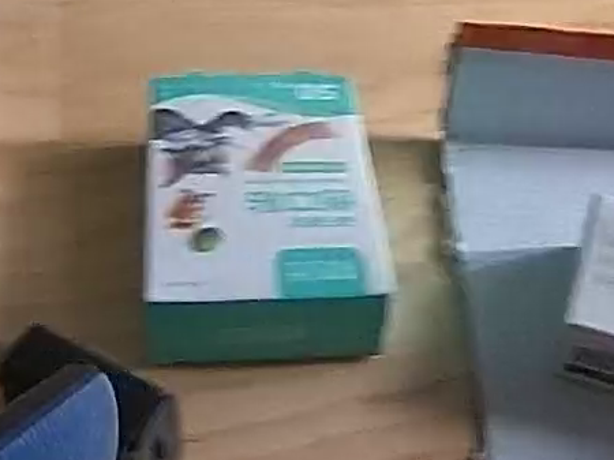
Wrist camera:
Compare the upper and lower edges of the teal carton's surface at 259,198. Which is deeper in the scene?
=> Upper.
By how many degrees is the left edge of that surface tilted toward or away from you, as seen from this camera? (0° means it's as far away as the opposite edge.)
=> Toward by 1°.
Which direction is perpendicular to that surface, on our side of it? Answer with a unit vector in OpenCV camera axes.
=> (0.04, -0.69, -0.73)
